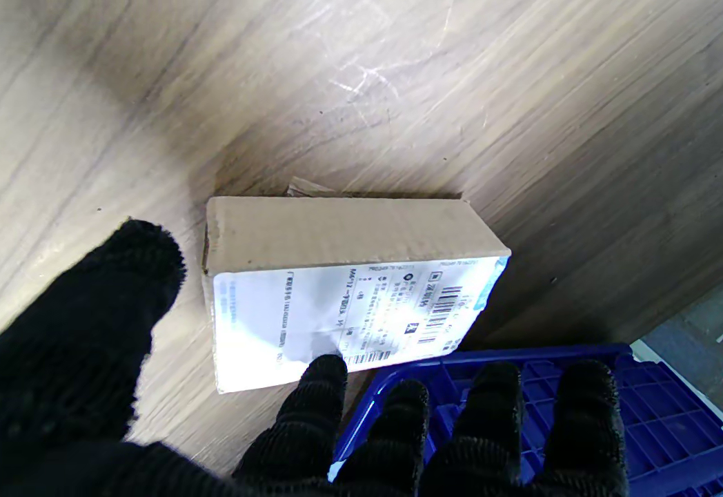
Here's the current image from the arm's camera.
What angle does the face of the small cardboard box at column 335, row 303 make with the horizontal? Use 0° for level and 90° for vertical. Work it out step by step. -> Normal (right, down, forward): [0.29, 0.59, -0.75]
Up: [0.26, 0.62, -0.74]
Result: 2 degrees
